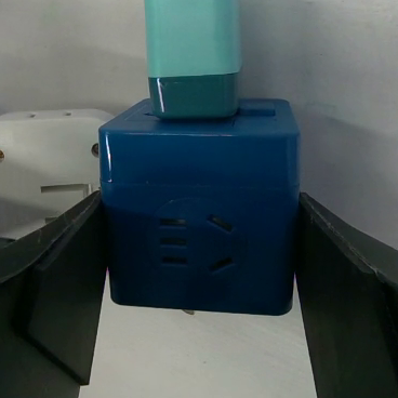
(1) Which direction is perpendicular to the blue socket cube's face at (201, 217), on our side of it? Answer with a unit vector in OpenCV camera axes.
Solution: [-0.12, 0.36, -0.93]
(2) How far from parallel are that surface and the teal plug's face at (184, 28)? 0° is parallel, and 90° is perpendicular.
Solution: 4°.
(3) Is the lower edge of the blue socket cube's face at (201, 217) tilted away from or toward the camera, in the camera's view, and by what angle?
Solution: 24° away.
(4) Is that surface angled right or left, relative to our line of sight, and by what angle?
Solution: 7° left.
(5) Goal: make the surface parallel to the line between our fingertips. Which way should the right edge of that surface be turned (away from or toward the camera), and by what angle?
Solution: Turn it 6° away from the camera.
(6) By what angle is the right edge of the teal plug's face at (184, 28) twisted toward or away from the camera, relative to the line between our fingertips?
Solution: 6° toward.
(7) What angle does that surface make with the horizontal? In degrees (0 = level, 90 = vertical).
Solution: 19°.
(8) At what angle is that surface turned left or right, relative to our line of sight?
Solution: 9° left.
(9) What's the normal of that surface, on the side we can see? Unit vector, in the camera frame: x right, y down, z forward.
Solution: [-0.13, 0.29, -0.95]
